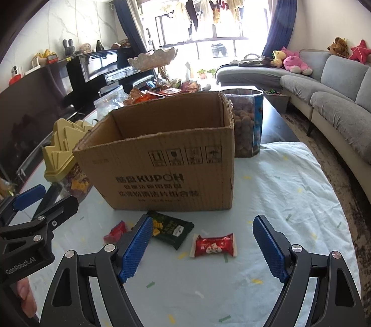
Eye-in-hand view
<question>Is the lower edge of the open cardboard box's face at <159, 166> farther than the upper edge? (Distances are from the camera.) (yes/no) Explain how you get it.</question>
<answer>Normal (right, down, forward): (-0.12, 0.67, -0.73)
Result: yes</answer>
